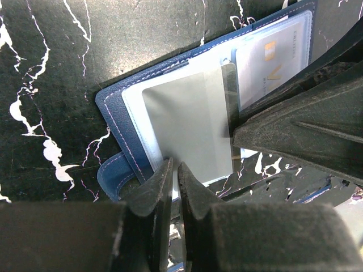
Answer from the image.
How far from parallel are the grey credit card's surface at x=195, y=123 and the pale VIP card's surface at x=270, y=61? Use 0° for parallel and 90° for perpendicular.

3 degrees

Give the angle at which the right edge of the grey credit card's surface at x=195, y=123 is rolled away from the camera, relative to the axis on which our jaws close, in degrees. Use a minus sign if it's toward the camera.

23

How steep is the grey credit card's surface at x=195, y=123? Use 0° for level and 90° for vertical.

5 degrees

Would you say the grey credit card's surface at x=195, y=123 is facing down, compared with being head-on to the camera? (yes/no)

Yes

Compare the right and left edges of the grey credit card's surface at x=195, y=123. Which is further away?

The right edge

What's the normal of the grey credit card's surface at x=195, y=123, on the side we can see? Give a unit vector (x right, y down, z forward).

[0.40, 0.41, -0.82]

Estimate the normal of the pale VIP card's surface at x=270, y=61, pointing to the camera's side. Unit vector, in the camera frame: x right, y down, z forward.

[0.41, 0.37, -0.83]

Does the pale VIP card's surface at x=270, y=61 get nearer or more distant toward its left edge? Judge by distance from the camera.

Nearer

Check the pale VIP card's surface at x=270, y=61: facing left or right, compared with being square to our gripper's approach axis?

Right

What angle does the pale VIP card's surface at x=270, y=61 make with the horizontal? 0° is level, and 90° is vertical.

6 degrees

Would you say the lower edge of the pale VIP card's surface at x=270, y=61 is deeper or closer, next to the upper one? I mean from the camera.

Deeper

